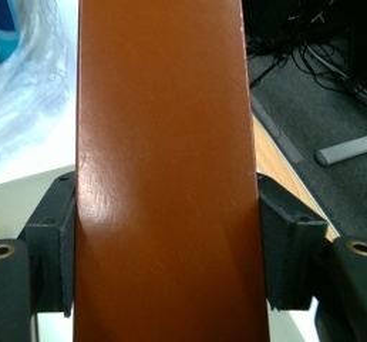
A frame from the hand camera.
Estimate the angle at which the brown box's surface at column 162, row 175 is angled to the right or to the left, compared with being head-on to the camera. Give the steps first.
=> Normal (right, down, forward): (0.18, -0.15, -0.97)
Result: to the right by 7°
